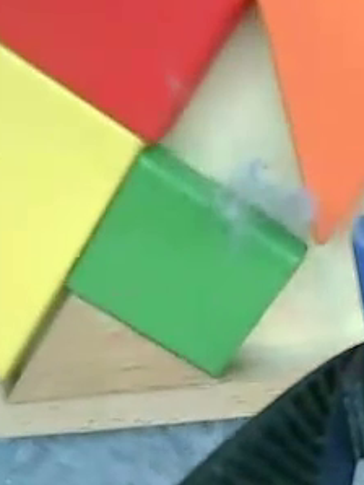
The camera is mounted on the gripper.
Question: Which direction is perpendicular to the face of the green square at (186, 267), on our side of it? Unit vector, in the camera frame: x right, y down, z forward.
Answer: (-0.35, 0.40, -0.85)

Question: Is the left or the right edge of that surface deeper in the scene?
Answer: the left edge

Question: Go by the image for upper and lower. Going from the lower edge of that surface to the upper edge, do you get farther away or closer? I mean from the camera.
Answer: closer

